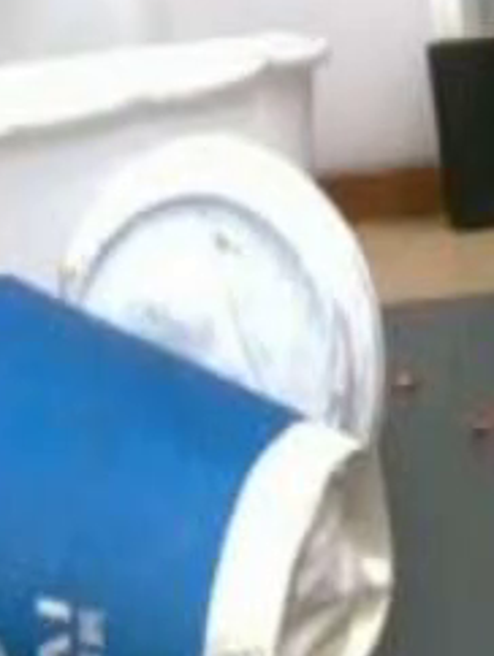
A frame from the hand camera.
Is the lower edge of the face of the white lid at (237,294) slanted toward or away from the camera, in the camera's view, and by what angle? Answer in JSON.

{"direction": "toward", "degrees": 4}

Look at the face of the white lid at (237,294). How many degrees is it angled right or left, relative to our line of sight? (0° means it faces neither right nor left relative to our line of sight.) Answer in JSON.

{"direction": "left", "degrees": 9}

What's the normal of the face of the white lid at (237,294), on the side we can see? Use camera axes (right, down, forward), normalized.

x=-0.15, y=-0.06, z=-0.99

